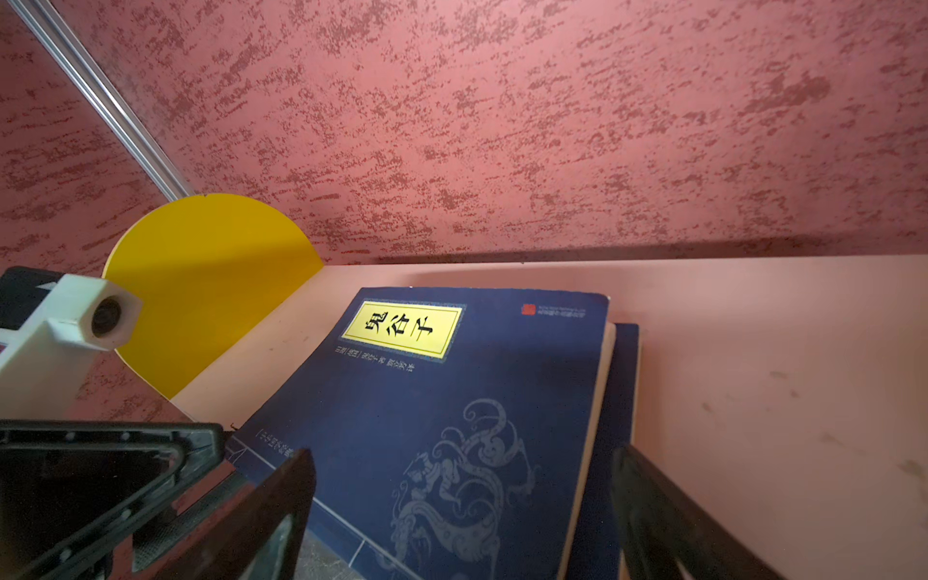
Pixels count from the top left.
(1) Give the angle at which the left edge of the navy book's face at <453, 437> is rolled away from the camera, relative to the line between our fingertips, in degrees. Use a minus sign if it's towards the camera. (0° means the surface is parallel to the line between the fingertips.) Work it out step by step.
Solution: Normal (right, down, forward): (-0.38, -0.70, -0.61)
Line between the fingertips: (1.00, 0.01, 0.01)
Result: 23
